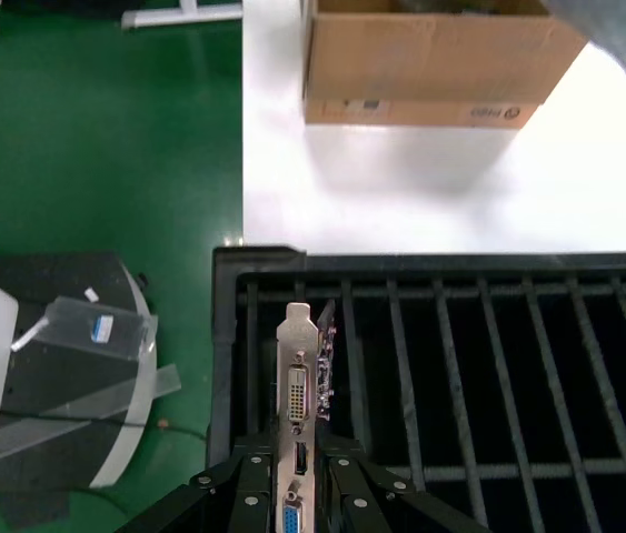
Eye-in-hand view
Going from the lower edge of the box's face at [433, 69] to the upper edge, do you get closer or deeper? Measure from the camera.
closer

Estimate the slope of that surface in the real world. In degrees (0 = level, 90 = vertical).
90 deg

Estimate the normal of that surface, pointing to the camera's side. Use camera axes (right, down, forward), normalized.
x=0.04, y=0.91, z=-0.42

